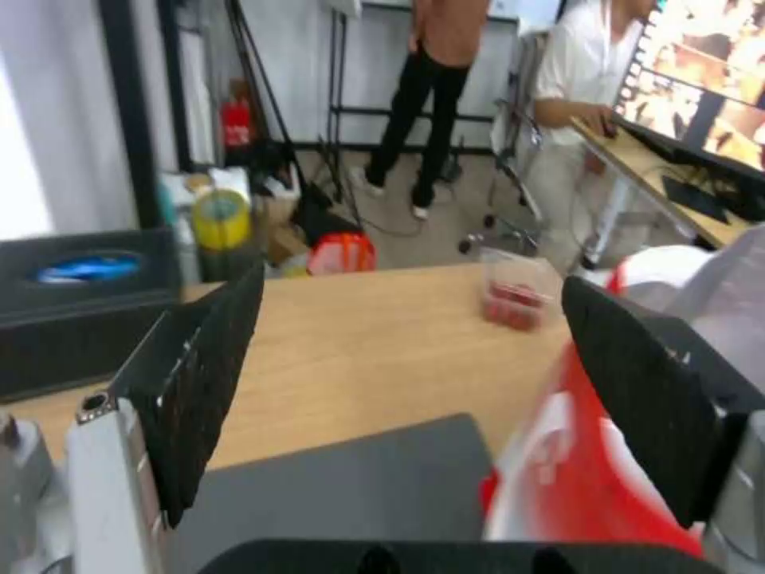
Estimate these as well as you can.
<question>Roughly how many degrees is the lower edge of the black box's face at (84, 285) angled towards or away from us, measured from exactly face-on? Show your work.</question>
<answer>Normal (right, down, forward): (0.13, -0.81, -0.57)
Result: Towards us by 57°.</answer>
